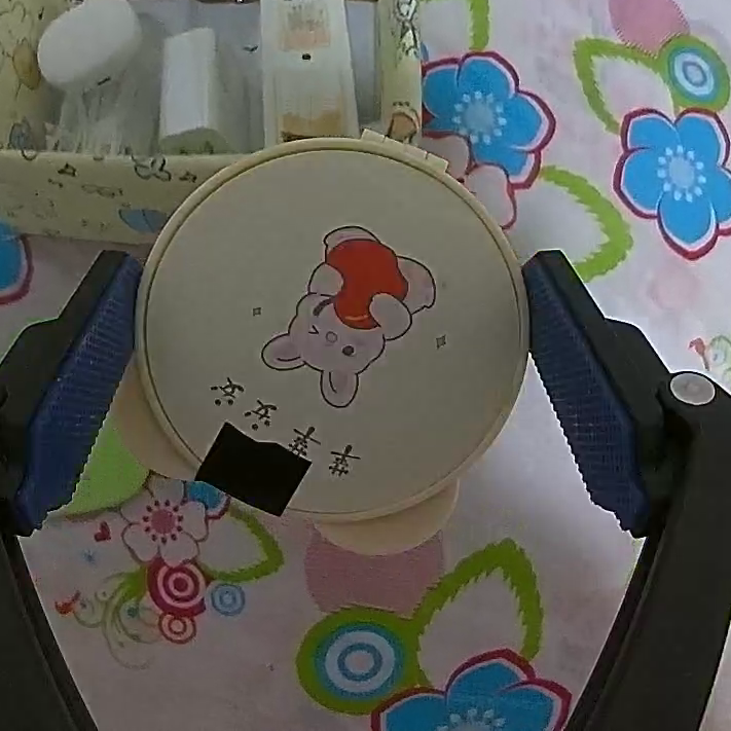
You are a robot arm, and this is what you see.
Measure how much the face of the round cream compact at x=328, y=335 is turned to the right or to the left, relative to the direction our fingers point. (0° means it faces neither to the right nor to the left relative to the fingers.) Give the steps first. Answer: Normal (right, down, forward): [0.03, 0.13, -0.99]
Fingers: [-0.05, -0.63, 0.78]
Result: to the left by 1°
